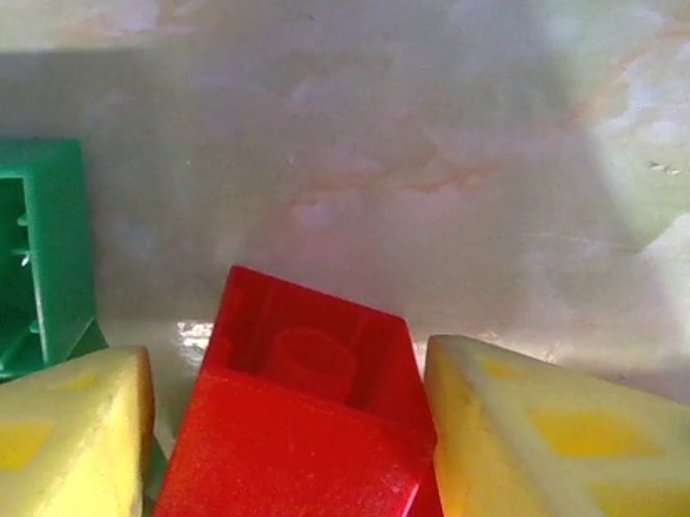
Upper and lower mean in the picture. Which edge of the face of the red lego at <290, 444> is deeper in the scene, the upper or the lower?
the lower edge
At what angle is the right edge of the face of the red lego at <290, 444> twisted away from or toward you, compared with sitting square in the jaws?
1° toward me
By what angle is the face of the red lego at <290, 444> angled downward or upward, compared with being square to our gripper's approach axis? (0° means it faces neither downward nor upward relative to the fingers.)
24° upward
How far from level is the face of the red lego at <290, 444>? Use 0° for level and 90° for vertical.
10°
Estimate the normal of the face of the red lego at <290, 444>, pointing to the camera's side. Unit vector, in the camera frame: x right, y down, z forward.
(0.08, 0.22, -0.97)
